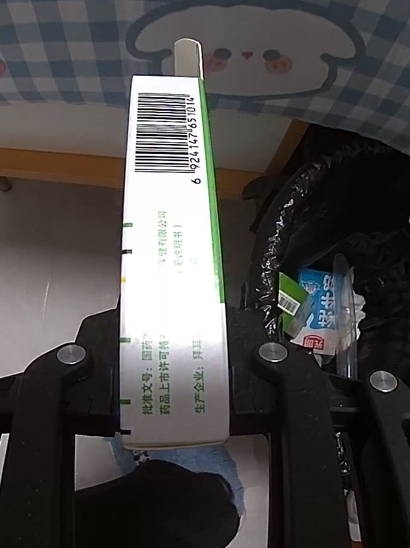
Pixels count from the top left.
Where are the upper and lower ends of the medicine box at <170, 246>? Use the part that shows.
<163, 40> and <177, 451>
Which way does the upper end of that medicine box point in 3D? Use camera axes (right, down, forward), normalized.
(-0.07, -0.96, 0.28)
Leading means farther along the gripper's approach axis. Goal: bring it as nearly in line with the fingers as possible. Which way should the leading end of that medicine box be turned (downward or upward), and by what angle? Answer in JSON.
{"turn": "down", "degrees": 46}
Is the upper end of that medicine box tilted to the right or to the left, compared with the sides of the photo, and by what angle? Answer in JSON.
{"direction": "left", "degrees": 2}
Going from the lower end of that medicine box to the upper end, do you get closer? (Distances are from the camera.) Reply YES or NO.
NO
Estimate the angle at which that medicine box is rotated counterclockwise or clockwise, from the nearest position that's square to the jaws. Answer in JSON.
{"direction": "CCW", "degrees": 2}
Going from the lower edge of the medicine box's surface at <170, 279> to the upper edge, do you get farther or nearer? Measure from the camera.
farther
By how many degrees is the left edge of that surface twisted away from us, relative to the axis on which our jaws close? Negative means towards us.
-2
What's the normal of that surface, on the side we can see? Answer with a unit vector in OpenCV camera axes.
(0.15, -0.29, -0.95)
